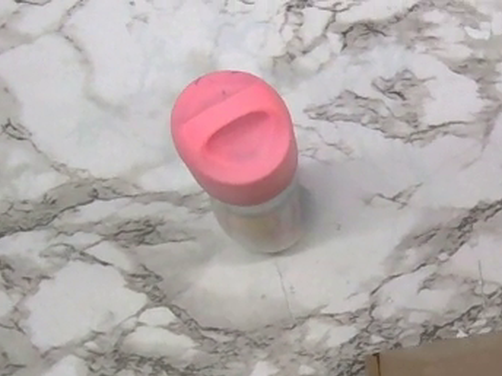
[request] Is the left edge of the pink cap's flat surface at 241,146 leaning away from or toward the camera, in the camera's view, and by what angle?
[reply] toward the camera by 4 deg
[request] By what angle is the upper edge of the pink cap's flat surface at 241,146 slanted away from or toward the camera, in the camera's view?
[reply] toward the camera by 1 deg
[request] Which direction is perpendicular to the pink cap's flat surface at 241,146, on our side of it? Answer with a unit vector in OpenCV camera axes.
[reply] x=0.08, y=0.07, z=-0.99
